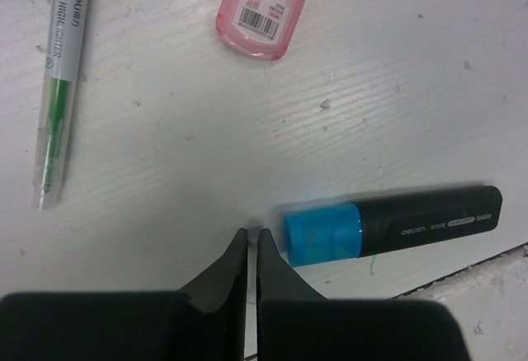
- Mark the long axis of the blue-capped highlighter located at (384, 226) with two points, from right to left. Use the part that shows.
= (503, 204) and (285, 244)
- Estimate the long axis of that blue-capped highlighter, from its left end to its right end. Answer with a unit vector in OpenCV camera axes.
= x=0.98, y=-0.15, z=0.11
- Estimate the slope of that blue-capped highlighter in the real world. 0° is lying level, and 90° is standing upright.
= 2°
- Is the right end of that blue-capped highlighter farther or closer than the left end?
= farther
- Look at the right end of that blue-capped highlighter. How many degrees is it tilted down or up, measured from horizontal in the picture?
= 10° up
